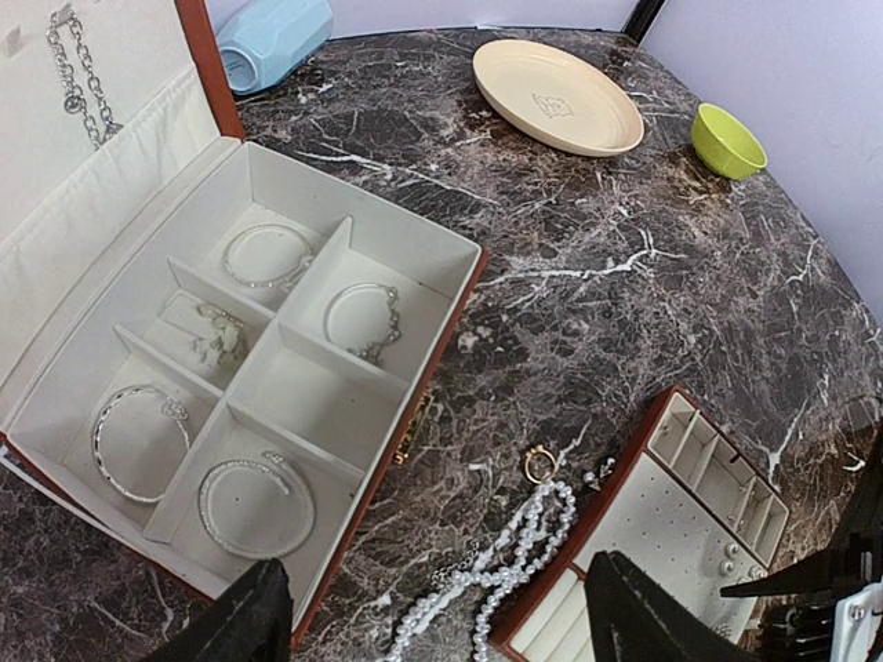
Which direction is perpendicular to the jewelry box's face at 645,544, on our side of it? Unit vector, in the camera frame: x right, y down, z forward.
[0.22, -0.46, -0.86]
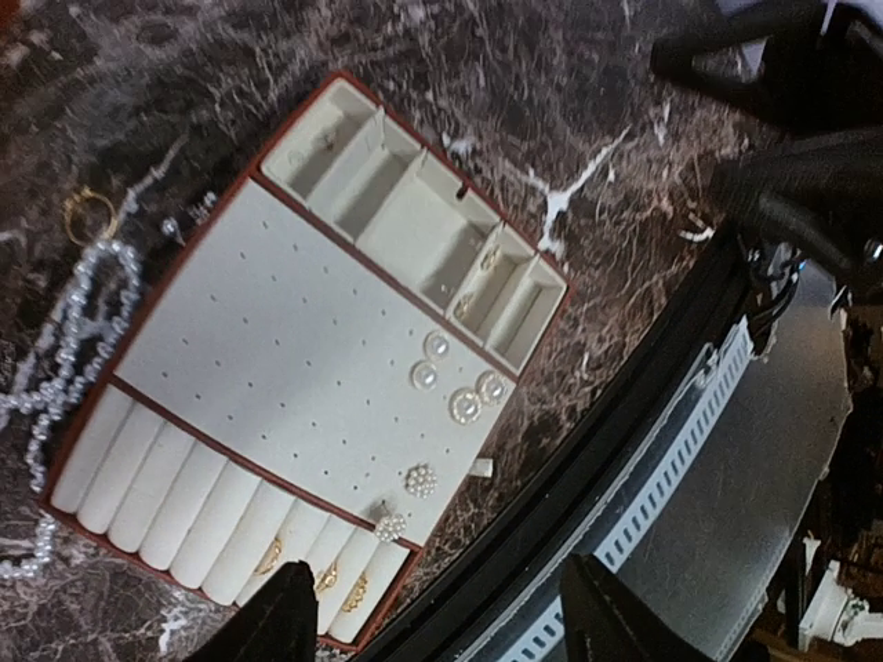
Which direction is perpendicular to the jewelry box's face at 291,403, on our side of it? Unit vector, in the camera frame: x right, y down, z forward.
[0.47, 0.02, -0.88]
